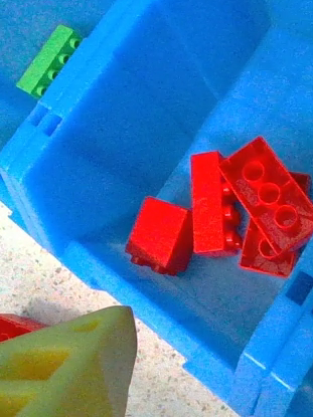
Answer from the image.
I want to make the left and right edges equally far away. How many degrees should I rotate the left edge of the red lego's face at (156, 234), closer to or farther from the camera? Turn it 25 degrees closer to the camera
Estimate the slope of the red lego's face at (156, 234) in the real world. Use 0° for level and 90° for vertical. 2 degrees
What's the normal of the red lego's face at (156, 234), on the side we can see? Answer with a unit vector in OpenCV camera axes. (-0.42, -0.21, -0.88)
